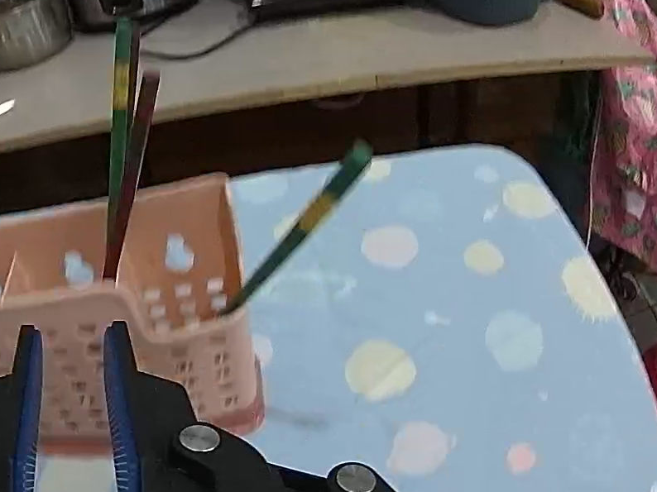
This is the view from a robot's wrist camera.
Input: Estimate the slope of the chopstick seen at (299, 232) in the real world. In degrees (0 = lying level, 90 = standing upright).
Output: 56°
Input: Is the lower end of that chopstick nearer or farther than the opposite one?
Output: farther
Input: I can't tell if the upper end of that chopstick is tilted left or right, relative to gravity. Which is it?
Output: right
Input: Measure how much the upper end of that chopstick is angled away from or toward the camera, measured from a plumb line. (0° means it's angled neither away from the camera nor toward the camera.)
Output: 17° toward
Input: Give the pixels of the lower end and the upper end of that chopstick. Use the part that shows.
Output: (225, 314) and (369, 146)
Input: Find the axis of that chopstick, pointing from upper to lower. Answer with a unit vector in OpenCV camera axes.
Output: x=-0.51, y=0.50, z=0.70
